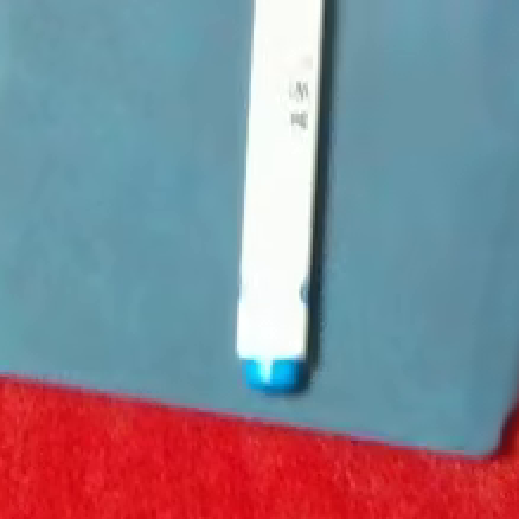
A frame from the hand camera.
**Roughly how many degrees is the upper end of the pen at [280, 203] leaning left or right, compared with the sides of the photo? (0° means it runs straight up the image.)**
3 degrees right

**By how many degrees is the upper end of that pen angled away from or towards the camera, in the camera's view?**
10 degrees away

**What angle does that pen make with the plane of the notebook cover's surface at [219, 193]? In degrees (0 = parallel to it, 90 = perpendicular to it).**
0 degrees

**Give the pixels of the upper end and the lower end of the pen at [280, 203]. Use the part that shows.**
[291, 0] and [269, 392]

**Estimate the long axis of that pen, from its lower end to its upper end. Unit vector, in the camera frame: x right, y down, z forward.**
[0.05, -0.99, 0.14]

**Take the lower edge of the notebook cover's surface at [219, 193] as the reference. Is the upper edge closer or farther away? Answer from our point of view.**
farther away

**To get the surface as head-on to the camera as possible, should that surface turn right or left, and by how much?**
0 degrees

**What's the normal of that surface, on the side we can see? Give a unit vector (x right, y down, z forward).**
[0.03, -0.14, -0.99]

